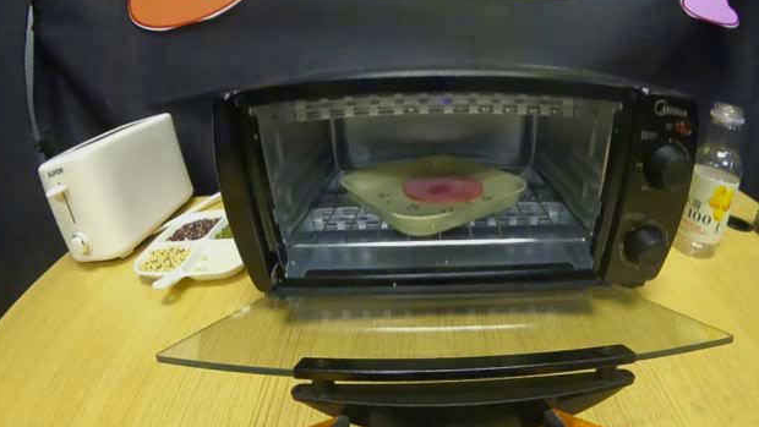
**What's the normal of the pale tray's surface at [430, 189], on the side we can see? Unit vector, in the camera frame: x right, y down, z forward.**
[-0.11, -0.86, -0.49]

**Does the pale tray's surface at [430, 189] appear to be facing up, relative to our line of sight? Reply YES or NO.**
YES

